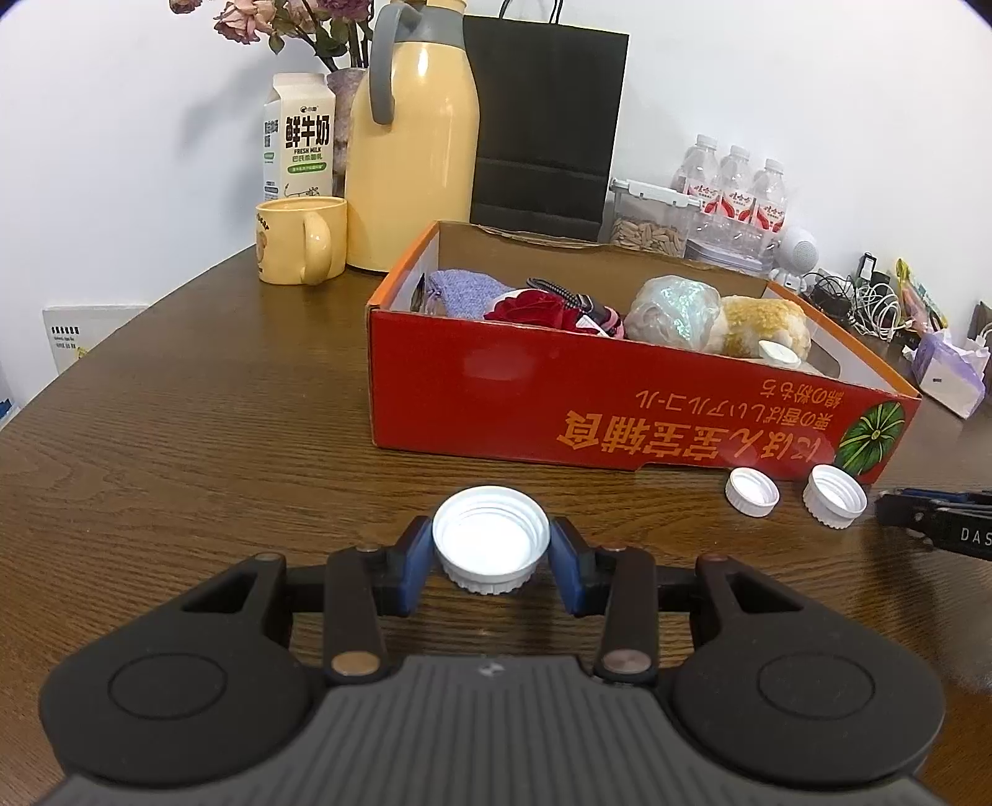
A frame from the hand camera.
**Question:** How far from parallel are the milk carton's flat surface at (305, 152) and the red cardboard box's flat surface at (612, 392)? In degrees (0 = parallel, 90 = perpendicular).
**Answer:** 42°

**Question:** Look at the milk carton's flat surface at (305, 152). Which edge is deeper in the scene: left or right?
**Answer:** right

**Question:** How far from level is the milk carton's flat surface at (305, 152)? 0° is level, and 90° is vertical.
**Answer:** 88°

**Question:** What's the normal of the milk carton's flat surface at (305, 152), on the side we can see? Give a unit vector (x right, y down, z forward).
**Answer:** [0.67, 0.43, -0.61]

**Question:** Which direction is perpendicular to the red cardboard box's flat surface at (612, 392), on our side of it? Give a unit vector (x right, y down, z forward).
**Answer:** [-0.01, 0.57, -0.82]

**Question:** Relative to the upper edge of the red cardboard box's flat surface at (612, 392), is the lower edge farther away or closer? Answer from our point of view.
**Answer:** farther away

